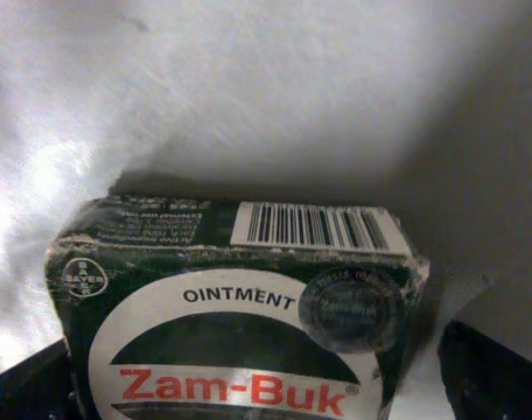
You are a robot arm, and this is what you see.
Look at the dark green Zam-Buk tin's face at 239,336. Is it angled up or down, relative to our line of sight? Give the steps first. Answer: Normal (right, down, forward): (-0.04, 0.33, -0.94)
Result: Down.
